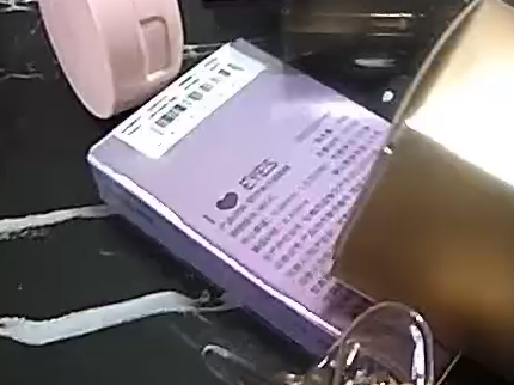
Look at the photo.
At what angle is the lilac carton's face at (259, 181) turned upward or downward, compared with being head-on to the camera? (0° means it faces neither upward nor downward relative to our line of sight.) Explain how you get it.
Normal (right, down, forward): [-0.06, -0.61, -0.79]
Result: upward by 39 degrees
